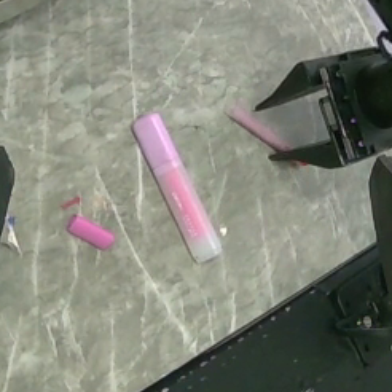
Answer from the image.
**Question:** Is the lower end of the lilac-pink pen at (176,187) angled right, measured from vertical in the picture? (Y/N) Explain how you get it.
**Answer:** Ends: lower (211,259); upper (142,116)
Result: Y

